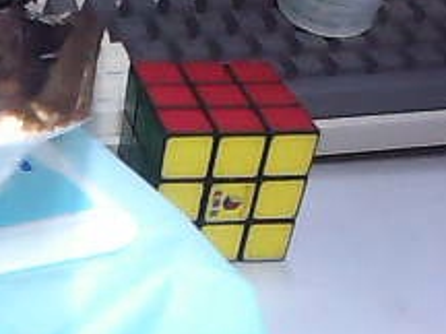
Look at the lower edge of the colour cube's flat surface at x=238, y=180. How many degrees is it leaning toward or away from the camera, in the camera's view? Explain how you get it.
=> Normal (right, down, forward): [0.23, 0.53, -0.81]
Result: 34 deg away
